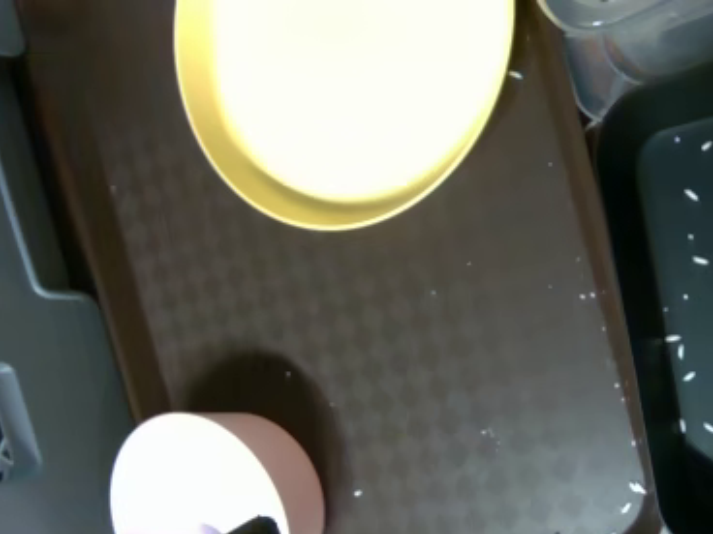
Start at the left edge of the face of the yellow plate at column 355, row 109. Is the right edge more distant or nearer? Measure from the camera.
Nearer.
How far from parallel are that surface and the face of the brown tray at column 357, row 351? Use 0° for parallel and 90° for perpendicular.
0 degrees.
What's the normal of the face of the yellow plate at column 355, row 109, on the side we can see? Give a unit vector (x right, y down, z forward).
x=-0.55, y=0.03, z=-0.83
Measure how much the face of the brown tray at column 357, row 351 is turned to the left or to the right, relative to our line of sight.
34 degrees to the left.
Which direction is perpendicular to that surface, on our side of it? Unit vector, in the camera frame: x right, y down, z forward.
x=-0.56, y=0.03, z=-0.83
